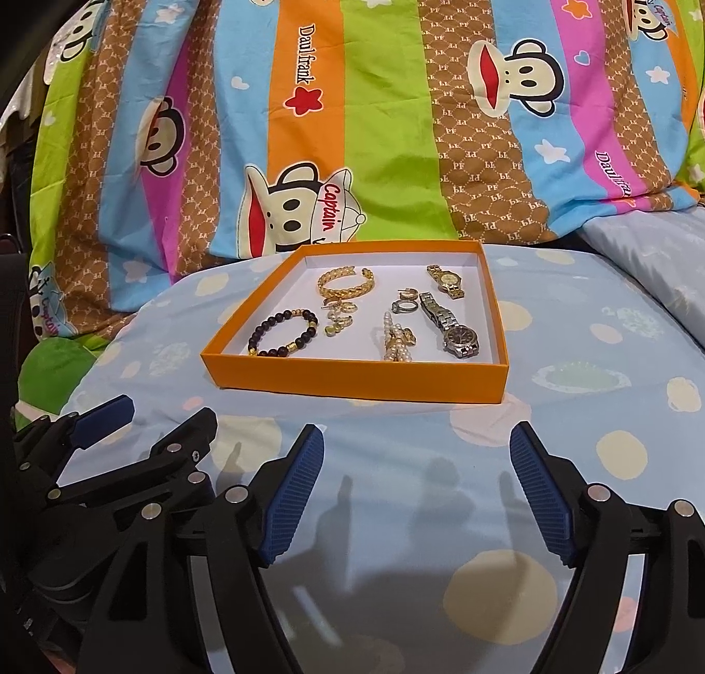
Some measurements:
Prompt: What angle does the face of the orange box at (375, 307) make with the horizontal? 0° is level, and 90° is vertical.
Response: 1 degree.

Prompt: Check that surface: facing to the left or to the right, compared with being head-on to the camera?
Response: Left.

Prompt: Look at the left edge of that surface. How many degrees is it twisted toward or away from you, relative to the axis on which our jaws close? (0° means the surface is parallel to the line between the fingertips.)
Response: Away by 2 degrees.

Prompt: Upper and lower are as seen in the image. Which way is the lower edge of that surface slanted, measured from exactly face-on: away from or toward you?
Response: Toward.

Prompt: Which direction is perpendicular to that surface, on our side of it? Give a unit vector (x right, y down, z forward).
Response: (-0.16, -0.80, -0.59)

